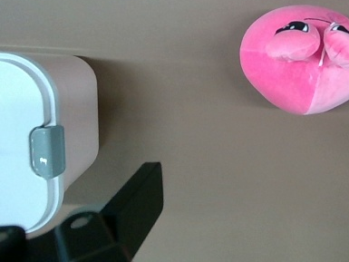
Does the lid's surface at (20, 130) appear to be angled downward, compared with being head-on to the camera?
Yes.

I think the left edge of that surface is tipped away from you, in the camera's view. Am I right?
Yes.

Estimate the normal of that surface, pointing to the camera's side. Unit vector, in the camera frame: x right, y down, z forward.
(-0.29, 0.36, -0.89)

